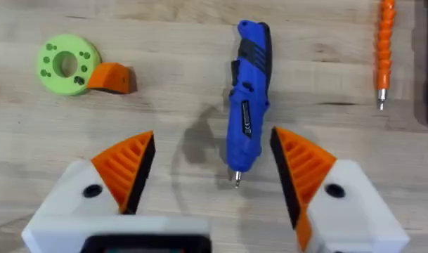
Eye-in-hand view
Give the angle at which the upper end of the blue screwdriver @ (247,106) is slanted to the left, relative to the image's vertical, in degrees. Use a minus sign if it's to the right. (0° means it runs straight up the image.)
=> -7
